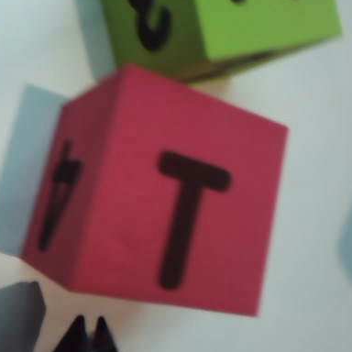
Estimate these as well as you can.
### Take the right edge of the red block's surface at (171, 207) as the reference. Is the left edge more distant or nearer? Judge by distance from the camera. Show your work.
Normal (right, down, forward): x=0.54, y=-0.06, z=-0.84
Result: nearer

